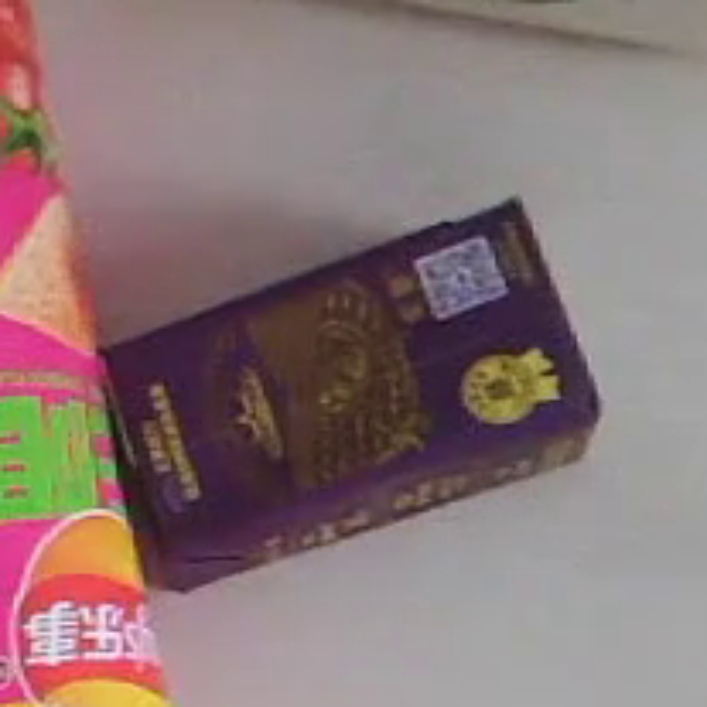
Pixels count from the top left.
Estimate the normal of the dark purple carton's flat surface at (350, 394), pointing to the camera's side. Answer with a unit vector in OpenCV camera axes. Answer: (-0.03, -0.37, -0.93)
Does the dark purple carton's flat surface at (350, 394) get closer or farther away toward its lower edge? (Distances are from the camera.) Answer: Closer
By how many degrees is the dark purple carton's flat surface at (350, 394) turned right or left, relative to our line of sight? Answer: 2 degrees left
